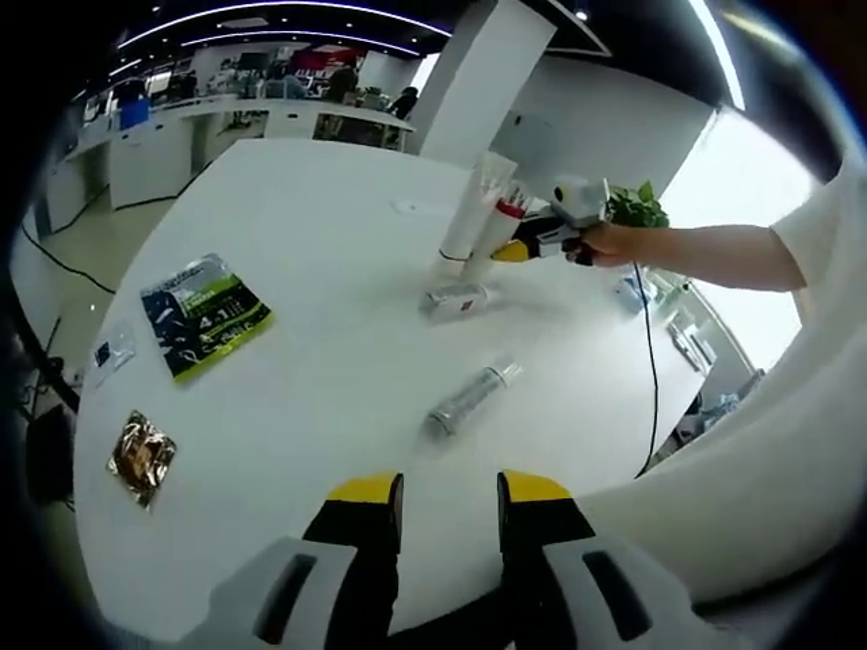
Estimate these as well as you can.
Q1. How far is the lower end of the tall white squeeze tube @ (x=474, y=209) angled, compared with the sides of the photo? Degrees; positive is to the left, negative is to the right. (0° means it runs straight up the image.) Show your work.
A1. Ends: lower (x=448, y=263); upper (x=501, y=156)
Result: 26

